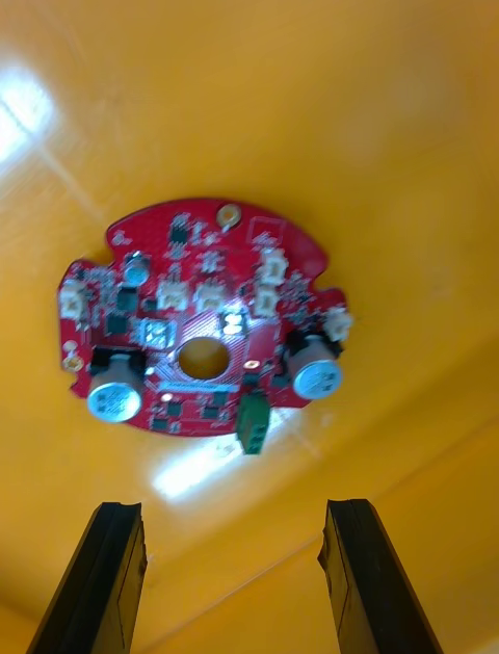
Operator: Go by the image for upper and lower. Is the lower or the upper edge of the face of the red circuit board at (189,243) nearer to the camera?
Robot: the upper edge
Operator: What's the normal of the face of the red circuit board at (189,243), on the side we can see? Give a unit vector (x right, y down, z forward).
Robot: x=0.14, y=0.51, z=-0.85
